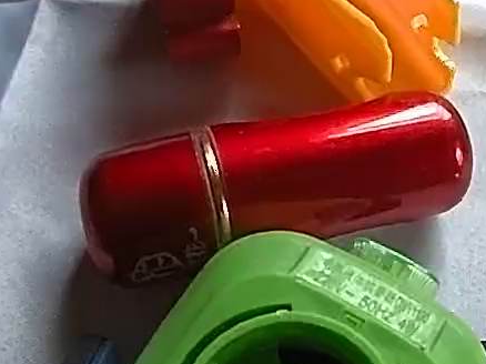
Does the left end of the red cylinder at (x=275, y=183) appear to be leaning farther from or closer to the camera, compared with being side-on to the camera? closer
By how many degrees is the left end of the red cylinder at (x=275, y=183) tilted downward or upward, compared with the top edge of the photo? down by 11°
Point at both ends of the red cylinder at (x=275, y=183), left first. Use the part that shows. (x=79, y=220) and (x=471, y=145)
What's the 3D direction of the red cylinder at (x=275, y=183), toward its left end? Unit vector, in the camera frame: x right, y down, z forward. [-0.97, 0.18, -0.16]
